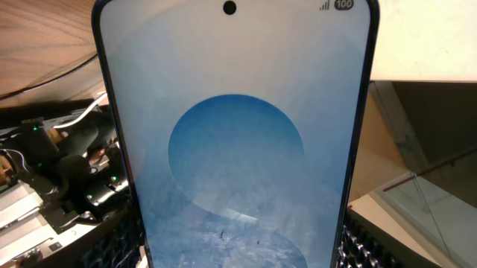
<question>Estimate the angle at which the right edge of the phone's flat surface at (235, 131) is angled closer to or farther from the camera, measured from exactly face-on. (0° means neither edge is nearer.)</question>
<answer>4 degrees closer</answer>
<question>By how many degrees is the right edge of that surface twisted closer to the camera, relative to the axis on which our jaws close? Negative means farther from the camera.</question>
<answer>3</answer>
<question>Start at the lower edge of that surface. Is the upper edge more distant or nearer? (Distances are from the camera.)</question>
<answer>nearer</answer>
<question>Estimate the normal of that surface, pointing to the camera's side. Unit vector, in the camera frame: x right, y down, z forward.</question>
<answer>(-0.06, 0.36, -0.93)</answer>
